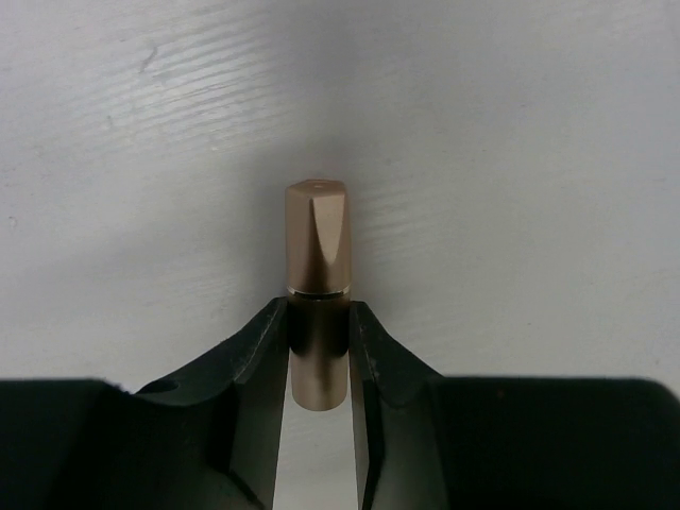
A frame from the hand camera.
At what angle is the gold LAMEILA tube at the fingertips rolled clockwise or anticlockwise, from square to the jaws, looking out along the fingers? 0 deg
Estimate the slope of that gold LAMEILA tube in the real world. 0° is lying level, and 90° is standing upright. 3 deg
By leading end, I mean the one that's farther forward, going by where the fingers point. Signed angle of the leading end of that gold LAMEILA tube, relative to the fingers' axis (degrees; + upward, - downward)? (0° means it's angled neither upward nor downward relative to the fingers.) 62
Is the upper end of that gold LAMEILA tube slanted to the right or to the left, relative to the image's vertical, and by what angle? To the left by 1 deg
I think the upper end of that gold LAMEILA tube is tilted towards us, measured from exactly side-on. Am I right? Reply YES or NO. YES
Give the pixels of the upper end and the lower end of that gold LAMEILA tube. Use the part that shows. (317, 180) and (320, 410)
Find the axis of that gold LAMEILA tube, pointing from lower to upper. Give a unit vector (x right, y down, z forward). [0.01, -0.93, -0.37]
